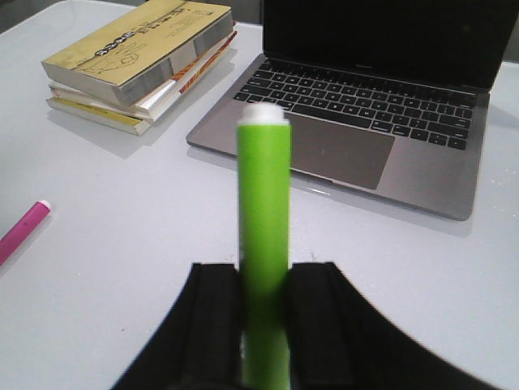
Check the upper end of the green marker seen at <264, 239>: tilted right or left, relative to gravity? right
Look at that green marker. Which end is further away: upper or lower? the lower end
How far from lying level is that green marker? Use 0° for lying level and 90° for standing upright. 51 deg
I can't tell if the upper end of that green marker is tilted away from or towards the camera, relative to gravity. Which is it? away from the camera
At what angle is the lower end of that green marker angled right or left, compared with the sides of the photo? 0 deg
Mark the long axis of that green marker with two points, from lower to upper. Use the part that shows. <265, 389> and <264, 103>
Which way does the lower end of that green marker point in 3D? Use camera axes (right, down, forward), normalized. x=0.01, y=0.98, z=0.19
